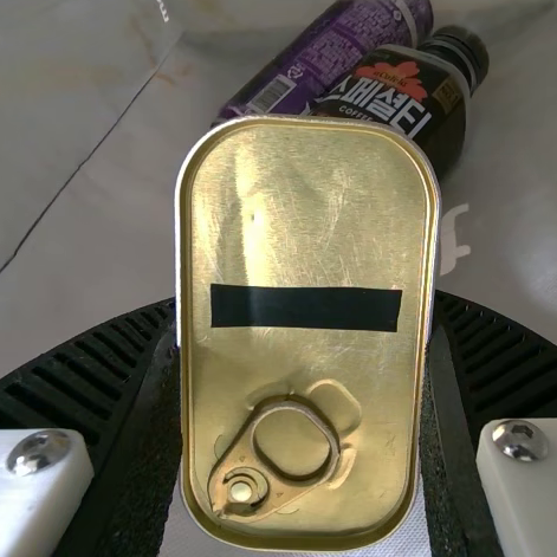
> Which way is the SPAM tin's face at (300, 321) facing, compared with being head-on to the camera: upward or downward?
Downward
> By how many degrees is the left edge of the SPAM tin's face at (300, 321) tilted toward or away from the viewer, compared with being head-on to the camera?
Away from the viewer by 3 degrees
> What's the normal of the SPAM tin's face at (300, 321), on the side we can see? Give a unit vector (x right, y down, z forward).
(-0.09, 0.10, -0.99)
